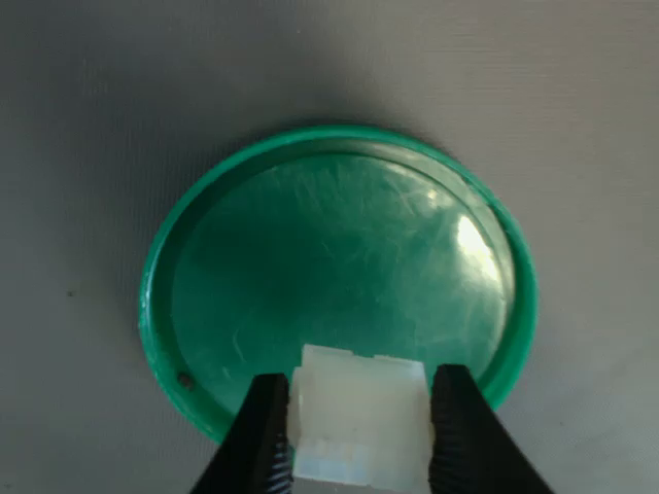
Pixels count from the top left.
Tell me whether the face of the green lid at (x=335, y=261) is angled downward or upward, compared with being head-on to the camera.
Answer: Down.
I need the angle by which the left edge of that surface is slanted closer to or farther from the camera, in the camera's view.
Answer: Closer by 3 deg.
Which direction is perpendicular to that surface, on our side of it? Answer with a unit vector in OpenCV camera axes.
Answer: x=0.04, y=0.38, z=-0.93
